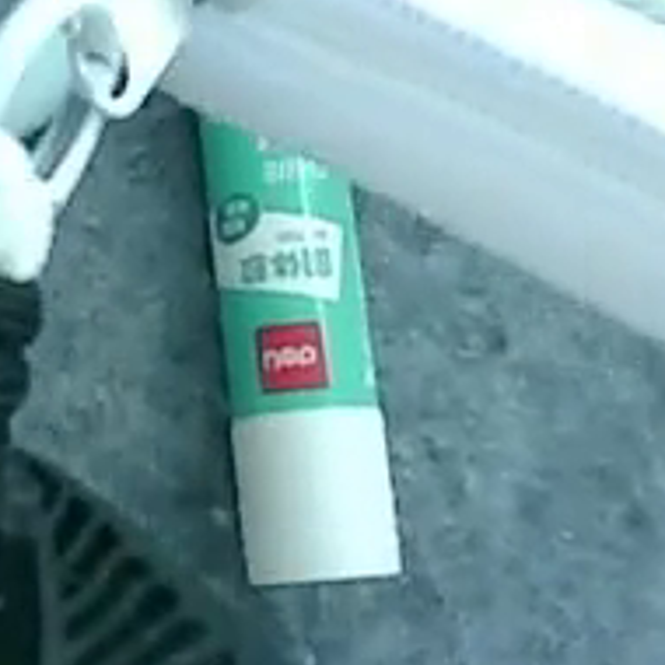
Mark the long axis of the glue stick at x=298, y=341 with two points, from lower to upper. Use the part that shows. x=327, y=580 and x=271, y=110
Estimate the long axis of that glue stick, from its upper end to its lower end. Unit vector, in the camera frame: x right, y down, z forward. (0.11, 0.99, -0.12)
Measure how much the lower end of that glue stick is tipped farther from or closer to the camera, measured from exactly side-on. Closer to the camera by 7 deg
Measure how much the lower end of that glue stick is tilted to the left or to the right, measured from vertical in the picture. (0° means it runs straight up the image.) To the right by 7 deg
